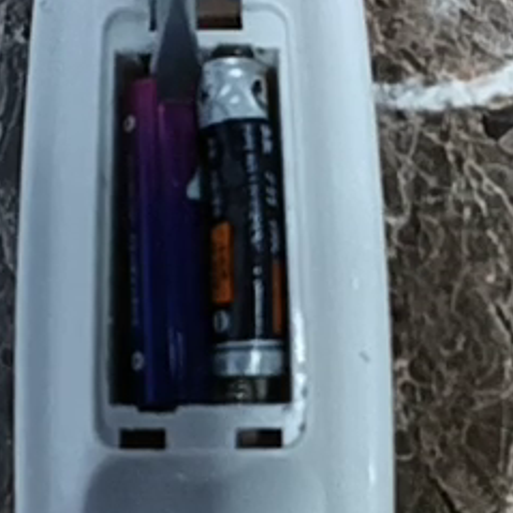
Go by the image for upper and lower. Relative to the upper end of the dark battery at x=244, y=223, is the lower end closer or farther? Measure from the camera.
closer
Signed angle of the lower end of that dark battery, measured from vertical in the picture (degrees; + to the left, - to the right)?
-4
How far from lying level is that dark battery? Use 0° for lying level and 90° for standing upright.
13 deg
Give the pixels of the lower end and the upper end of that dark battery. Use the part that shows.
x=256, y=400 and x=230, y=45
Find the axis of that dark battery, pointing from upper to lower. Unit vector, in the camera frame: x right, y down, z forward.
[0.07, 0.98, -0.17]
